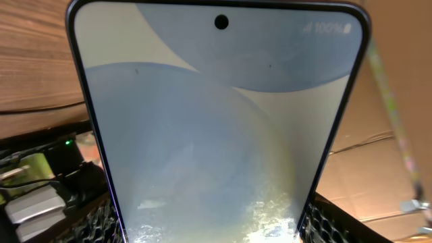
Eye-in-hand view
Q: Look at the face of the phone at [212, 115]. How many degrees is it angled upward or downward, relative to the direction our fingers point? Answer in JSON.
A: {"direction": "down", "degrees": 2}
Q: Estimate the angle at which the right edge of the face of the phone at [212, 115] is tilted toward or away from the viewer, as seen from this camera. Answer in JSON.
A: {"direction": "none", "degrees": 0}
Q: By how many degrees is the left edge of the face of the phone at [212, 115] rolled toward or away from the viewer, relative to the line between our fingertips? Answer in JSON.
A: {"direction": "toward", "degrees": 1}
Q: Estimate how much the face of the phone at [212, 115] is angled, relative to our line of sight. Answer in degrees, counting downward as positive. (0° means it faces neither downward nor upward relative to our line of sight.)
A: 26
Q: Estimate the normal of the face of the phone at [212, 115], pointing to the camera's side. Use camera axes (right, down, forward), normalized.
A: (0.02, 0.47, -0.88)
